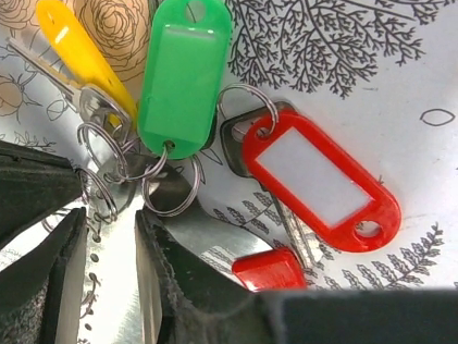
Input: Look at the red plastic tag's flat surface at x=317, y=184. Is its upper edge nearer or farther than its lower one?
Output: nearer
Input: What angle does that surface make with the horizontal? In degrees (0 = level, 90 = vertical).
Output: 5 degrees
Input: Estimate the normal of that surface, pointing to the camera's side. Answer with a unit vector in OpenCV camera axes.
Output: x=-0.17, y=0.36, z=-0.92
